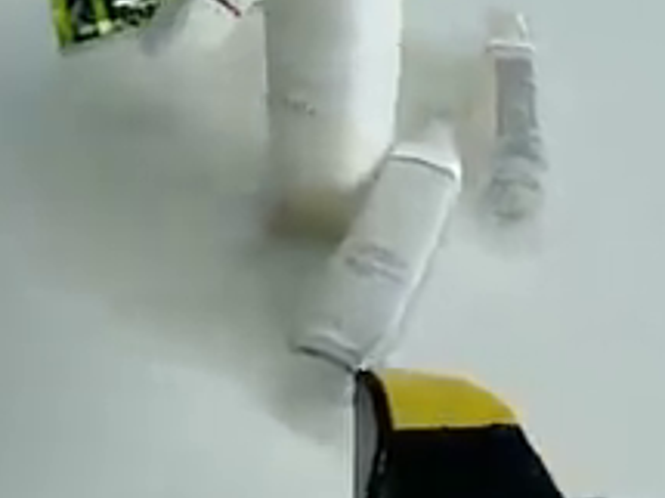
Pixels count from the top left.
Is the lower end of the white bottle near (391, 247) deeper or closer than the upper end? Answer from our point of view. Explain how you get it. Ends: lower (327, 366); upper (445, 124)
Axis, upper to lower (right, down, forward): (-0.40, 0.68, -0.61)
Result: Closer.
